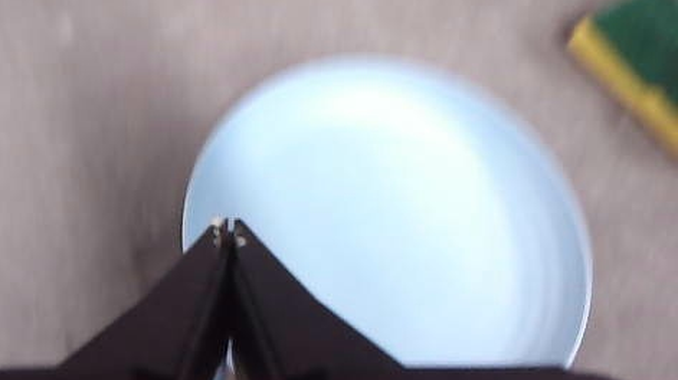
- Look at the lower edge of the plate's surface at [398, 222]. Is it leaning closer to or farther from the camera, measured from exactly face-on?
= closer
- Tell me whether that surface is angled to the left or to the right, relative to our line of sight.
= right
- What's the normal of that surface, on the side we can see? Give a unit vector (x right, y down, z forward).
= x=0.14, y=-0.42, z=-0.90
